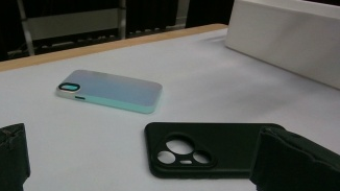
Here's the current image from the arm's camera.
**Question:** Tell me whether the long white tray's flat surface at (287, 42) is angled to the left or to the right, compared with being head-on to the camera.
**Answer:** left

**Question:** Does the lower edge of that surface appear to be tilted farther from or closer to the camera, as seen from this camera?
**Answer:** farther

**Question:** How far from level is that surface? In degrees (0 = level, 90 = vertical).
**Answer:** 88°

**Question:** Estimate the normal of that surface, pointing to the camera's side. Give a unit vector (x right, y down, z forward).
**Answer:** [-0.73, 0.29, -0.61]

